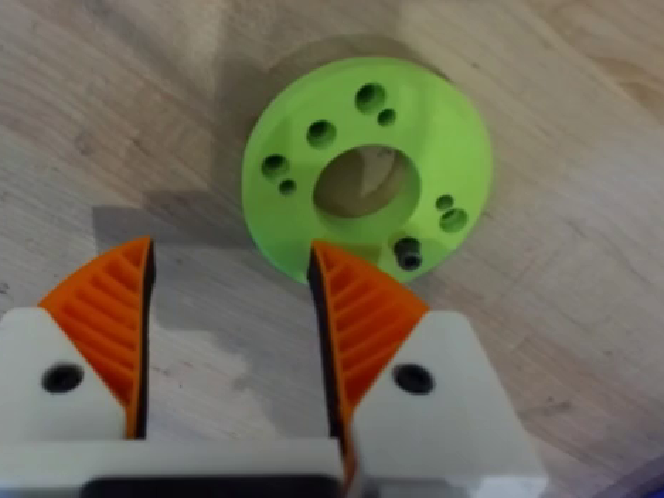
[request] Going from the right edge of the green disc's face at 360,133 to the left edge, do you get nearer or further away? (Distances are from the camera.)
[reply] nearer
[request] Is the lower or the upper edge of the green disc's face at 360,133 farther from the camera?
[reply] lower
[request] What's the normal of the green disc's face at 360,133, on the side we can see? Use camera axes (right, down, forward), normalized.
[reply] x=0.15, y=0.52, z=-0.84
